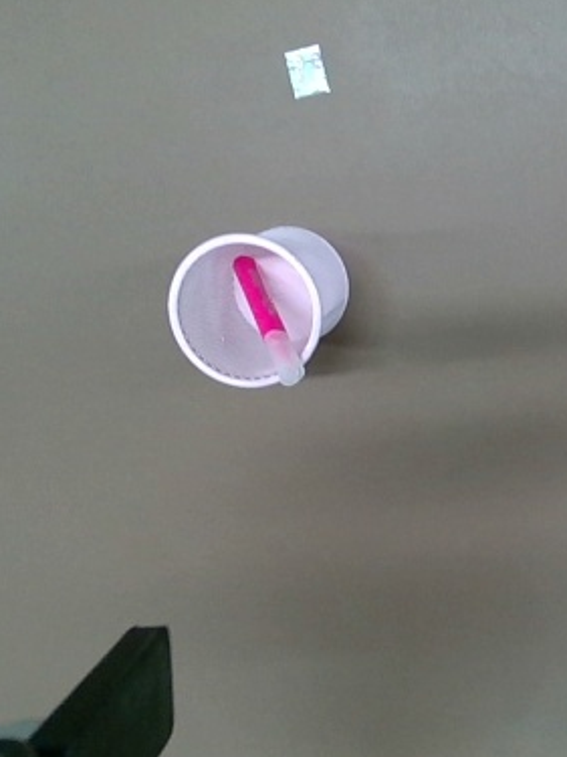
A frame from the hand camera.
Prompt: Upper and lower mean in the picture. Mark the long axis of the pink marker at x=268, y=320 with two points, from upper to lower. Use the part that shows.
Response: x=239, y=256 and x=296, y=383

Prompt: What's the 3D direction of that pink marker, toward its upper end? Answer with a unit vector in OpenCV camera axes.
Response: (-0.26, -0.62, 0.74)

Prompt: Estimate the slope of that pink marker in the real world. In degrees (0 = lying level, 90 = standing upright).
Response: 51°.

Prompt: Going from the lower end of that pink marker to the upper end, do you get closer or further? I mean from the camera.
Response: Further.

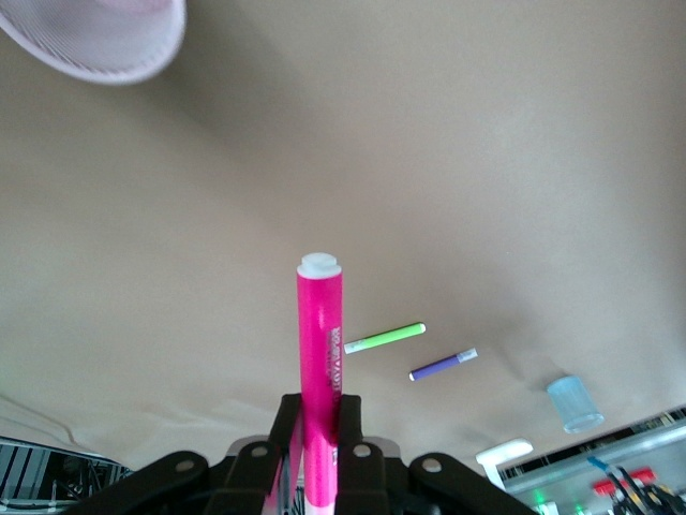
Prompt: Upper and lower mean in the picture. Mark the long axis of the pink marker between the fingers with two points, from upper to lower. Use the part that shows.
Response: x=321, y=253 and x=319, y=514

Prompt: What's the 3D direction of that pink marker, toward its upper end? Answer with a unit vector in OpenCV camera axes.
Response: (0.02, -0.96, -0.27)

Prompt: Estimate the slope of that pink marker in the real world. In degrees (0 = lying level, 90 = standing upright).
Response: 31°.

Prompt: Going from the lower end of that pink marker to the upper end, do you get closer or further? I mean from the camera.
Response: Closer.

